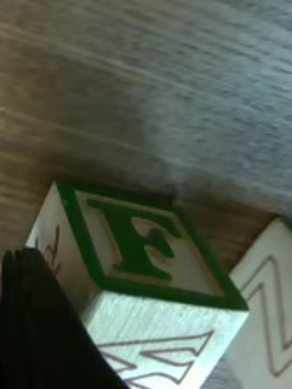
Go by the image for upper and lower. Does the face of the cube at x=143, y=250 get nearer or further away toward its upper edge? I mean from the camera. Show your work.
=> Normal (right, down, forward): (0.44, -0.76, -0.48)
Result: Further away
